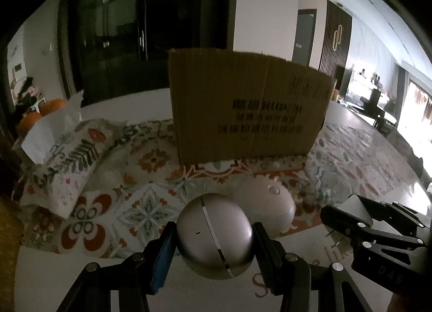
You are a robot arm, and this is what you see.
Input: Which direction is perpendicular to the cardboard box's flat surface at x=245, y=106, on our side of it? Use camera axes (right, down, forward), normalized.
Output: [0.21, 0.63, -0.75]
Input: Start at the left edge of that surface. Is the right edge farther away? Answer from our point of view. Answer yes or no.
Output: Yes
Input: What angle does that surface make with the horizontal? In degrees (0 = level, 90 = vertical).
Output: 88°
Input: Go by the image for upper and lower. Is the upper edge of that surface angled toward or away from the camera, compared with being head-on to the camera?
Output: Toward
